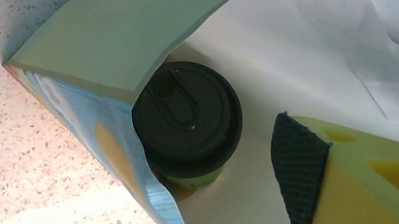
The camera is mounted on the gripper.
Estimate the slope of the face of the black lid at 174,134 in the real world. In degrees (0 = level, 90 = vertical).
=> 35°.
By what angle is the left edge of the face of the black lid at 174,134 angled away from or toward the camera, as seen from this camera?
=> Toward the camera by 5°.
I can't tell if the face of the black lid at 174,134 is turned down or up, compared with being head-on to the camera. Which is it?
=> Up.
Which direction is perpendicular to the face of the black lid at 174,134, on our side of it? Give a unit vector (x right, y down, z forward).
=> x=0.14, y=-0.26, z=-0.96
